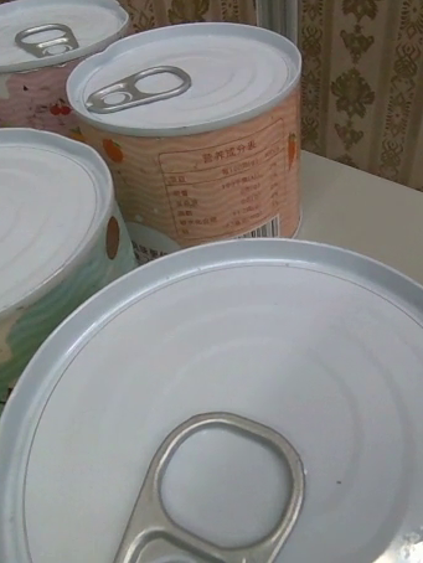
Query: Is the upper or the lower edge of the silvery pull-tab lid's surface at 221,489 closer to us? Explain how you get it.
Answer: Normal (right, down, forward): (-0.12, -0.68, -0.73)
Result: The lower edge
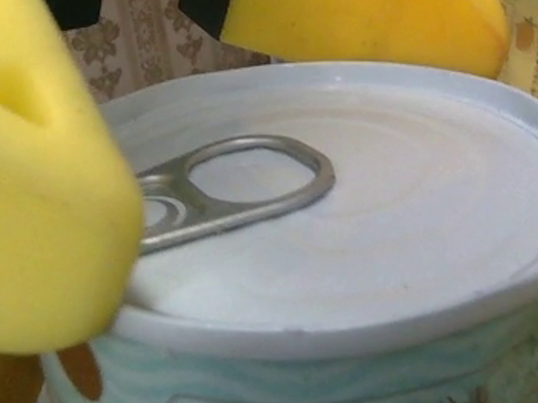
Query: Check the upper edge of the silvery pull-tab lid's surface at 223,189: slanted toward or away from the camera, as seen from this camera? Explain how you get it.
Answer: Normal (right, down, forward): (0.01, -0.83, -0.56)
Result: Away from the camera
